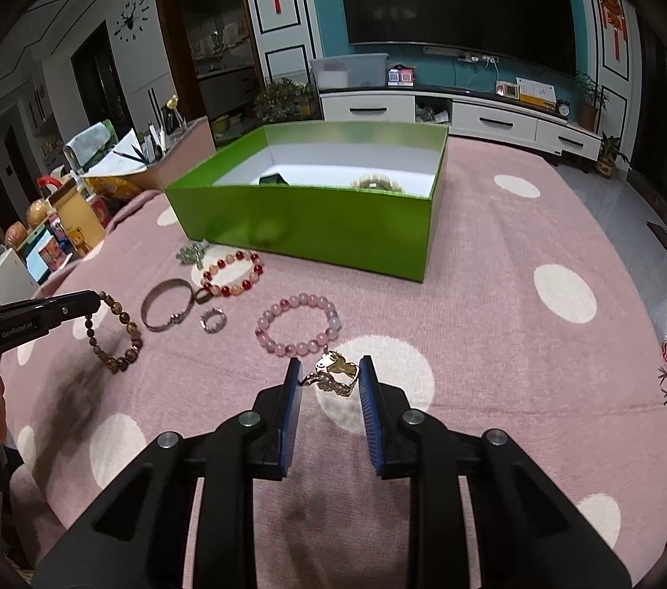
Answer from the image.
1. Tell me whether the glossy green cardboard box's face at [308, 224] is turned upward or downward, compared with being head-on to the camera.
Down
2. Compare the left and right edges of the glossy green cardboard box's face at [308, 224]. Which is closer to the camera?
Right
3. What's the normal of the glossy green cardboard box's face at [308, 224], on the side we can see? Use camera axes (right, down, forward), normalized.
[-0.39, 0.72, -0.57]
